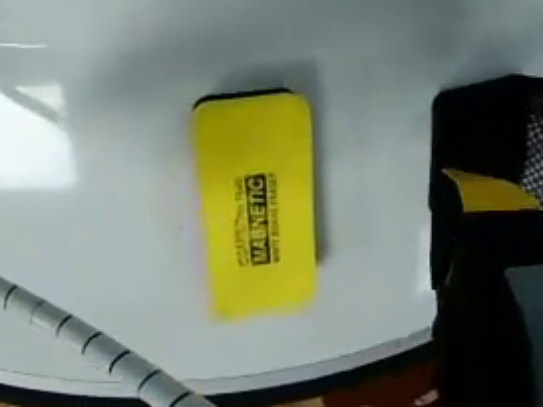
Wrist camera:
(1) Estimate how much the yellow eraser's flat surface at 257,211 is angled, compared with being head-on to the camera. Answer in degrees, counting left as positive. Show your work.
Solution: Normal (right, down, forward): [0.18, 0.39, -0.90]
Result: -9
